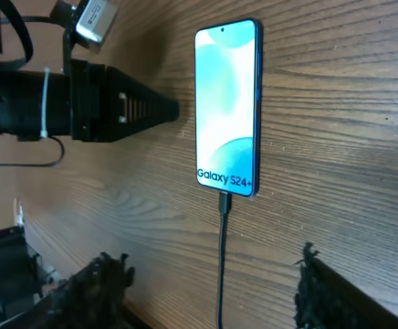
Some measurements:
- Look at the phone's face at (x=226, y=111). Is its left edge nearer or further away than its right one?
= further away
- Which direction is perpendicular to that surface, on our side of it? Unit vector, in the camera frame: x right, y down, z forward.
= (-0.70, 0.15, -0.69)
